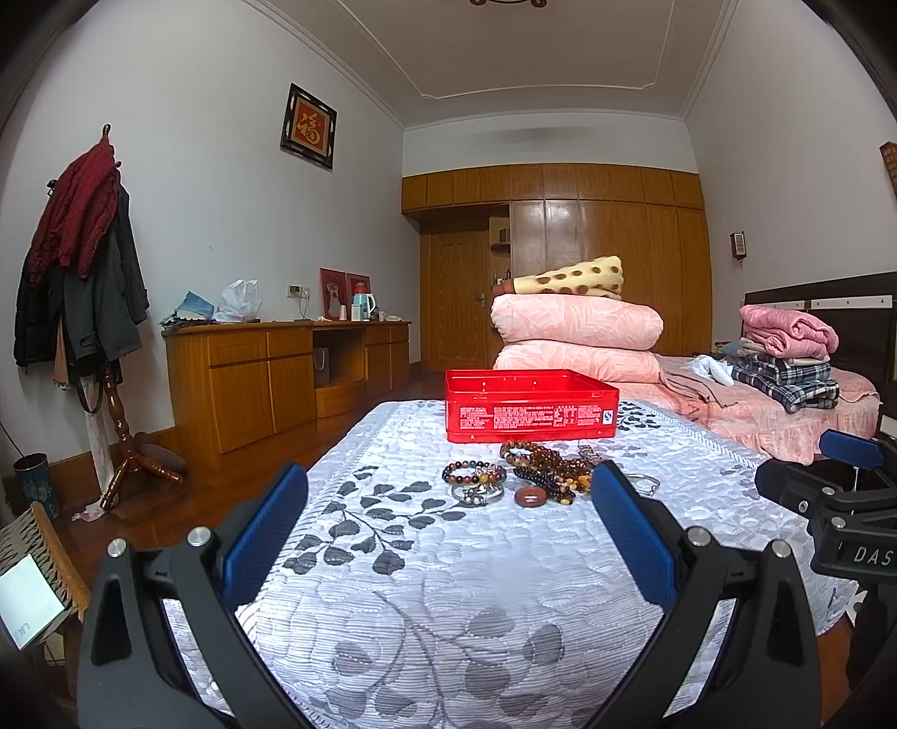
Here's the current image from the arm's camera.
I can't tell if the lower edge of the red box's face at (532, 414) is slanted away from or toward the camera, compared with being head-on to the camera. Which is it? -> away from the camera
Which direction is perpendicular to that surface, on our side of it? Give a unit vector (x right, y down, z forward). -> [0.01, 0.11, -0.99]
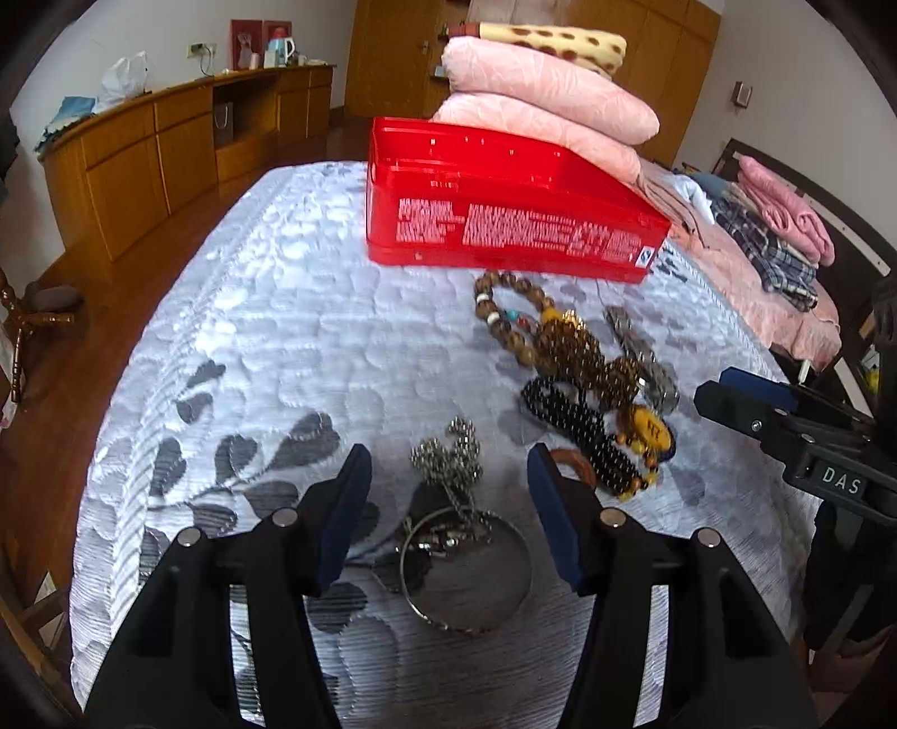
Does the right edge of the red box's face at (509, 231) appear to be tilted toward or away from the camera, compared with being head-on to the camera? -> away from the camera
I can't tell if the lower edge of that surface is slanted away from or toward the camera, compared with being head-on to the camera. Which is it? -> away from the camera
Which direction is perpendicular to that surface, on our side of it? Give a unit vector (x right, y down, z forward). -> [0.19, 0.75, -0.63]
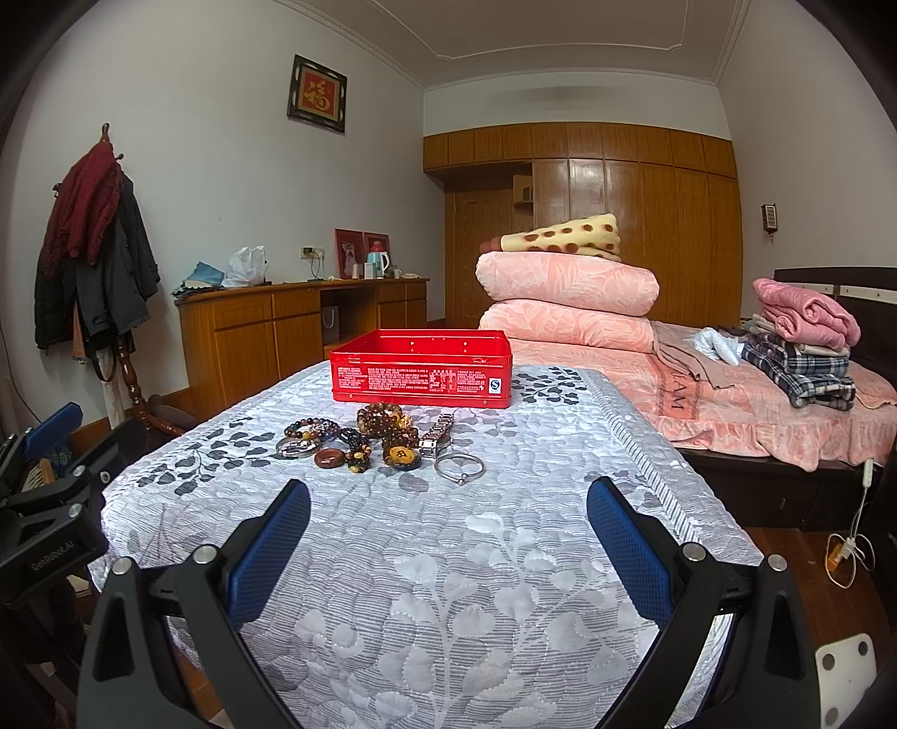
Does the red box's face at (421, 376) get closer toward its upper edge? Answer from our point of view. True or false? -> true
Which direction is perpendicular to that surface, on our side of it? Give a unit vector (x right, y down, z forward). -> [-0.10, 0.23, -0.97]
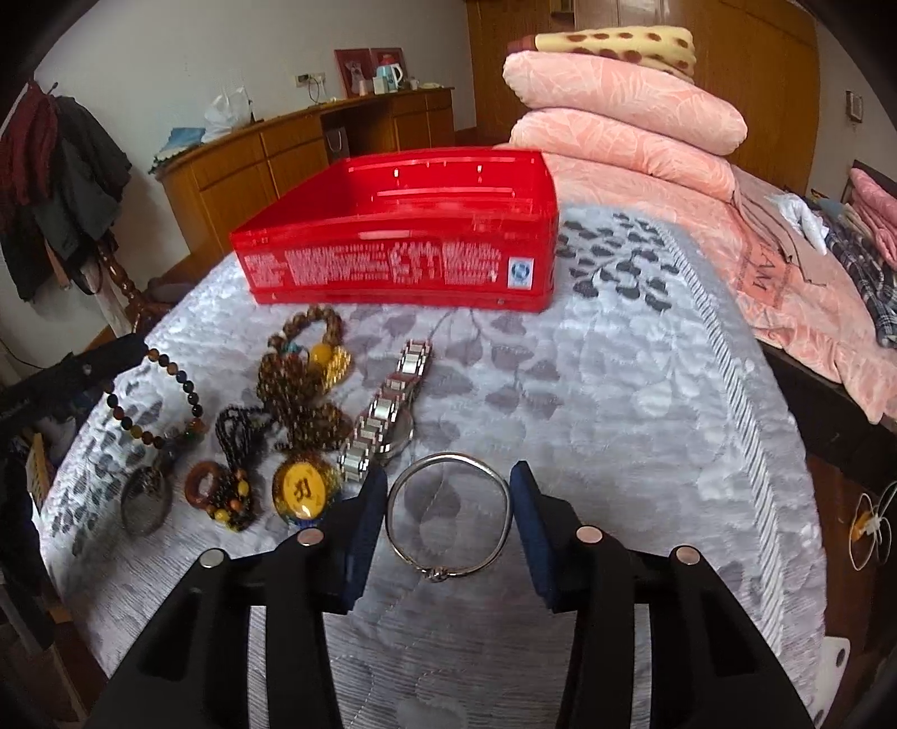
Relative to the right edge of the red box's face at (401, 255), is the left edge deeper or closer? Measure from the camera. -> deeper
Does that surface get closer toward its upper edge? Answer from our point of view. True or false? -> true
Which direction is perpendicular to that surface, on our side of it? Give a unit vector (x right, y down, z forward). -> [-0.18, 0.71, -0.68]
